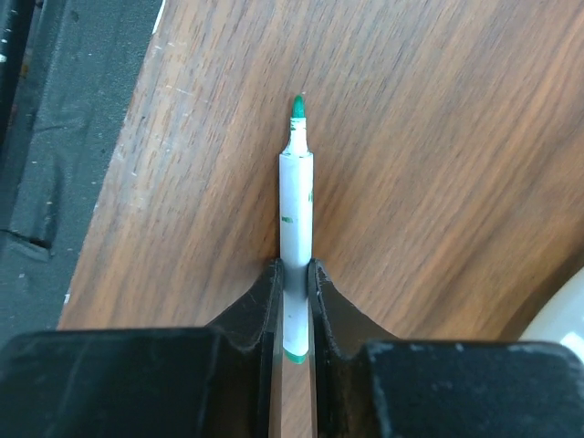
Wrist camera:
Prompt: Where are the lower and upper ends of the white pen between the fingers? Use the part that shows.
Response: (296, 362) and (296, 96)

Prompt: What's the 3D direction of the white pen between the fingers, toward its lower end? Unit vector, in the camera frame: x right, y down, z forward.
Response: (0.00, 0.96, 0.27)

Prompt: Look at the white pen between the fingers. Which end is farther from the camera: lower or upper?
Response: The lower end.

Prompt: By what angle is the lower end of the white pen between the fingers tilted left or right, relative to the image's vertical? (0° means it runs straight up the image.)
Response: 0°.

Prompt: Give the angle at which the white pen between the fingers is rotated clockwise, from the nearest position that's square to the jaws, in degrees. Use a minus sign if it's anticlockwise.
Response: 0

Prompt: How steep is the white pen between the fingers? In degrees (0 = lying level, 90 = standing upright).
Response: 5°.

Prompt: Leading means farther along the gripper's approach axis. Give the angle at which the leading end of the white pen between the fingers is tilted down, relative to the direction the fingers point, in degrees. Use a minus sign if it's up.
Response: -56

